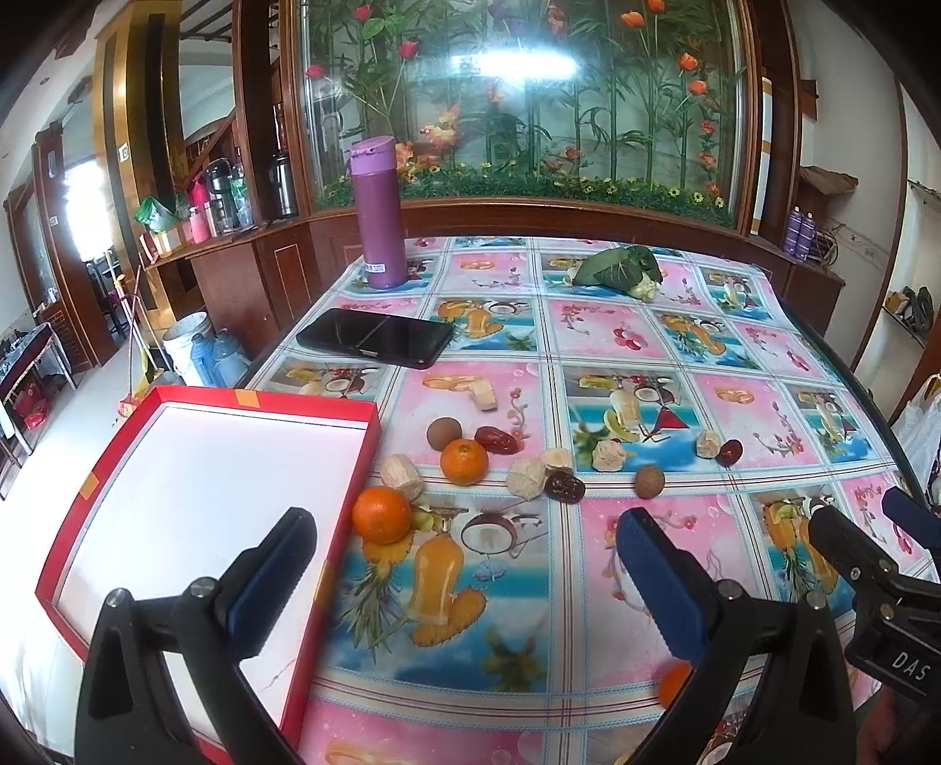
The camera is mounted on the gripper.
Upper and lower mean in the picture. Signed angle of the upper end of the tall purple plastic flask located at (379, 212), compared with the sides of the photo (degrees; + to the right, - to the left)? -7
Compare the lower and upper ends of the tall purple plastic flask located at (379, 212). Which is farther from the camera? lower
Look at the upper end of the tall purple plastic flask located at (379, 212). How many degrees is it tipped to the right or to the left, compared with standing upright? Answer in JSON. {"direction": "none", "degrees": 0}
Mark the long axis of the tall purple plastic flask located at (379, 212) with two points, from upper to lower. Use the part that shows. (371, 137) and (389, 288)
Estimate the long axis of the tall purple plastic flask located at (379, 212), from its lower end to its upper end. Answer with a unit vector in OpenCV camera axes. (-0.03, -0.79, -0.62)
